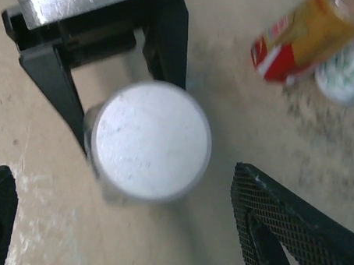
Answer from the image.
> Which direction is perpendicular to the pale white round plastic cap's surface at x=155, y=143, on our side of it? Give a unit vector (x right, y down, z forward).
(0.18, -0.05, -0.98)
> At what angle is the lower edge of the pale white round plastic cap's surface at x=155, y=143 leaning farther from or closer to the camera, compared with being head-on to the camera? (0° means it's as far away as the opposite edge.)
1 deg closer
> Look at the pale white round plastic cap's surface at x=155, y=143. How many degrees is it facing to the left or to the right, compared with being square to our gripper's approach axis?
2 deg right
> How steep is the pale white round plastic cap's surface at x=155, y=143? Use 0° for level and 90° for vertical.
15 deg
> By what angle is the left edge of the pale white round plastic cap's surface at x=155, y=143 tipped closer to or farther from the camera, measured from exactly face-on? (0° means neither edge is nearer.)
7 deg closer
